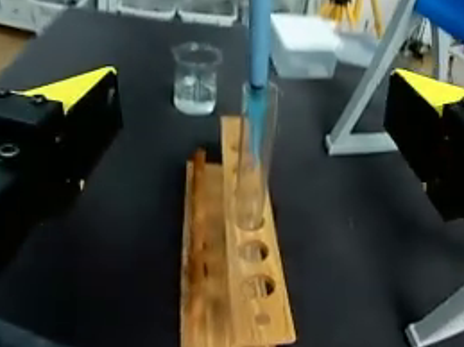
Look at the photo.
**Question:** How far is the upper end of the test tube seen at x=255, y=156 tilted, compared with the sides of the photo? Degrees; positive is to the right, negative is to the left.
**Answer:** 7

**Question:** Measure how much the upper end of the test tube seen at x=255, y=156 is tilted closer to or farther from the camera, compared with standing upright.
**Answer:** 0°

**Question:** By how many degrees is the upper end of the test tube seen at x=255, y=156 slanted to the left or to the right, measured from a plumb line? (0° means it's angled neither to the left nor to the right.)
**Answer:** To the left by 2°

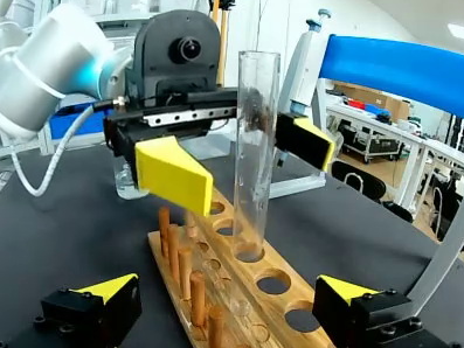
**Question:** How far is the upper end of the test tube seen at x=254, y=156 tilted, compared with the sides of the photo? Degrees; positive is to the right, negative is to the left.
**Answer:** 4

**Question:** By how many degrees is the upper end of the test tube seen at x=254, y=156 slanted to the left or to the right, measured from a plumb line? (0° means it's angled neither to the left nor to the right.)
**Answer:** To the left by 1°

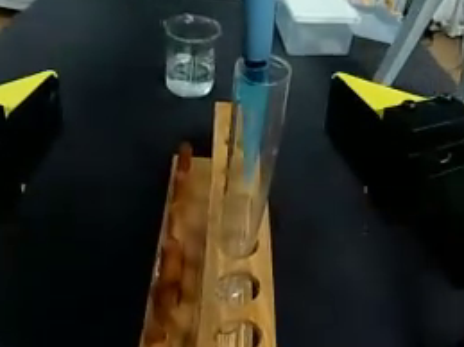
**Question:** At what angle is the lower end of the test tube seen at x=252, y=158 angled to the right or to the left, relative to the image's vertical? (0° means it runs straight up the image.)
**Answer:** To the left by 7°

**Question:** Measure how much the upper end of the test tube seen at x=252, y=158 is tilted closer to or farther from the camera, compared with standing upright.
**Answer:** Closer to the camera by 1°

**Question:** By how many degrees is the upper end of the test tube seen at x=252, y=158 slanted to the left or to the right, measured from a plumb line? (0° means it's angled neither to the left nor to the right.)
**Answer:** To the left by 3°

